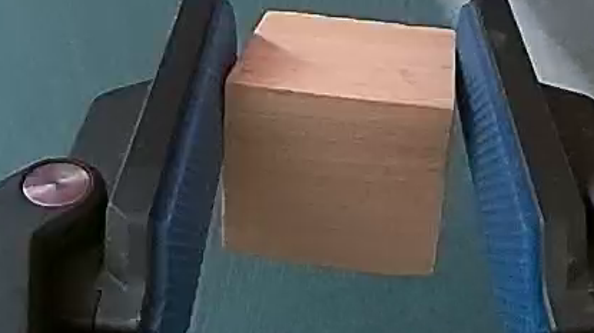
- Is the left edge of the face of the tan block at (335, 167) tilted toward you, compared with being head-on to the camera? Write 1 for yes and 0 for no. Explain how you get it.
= Normal (right, down, forward): [-0.18, 0.56, -0.81]
Result: 0
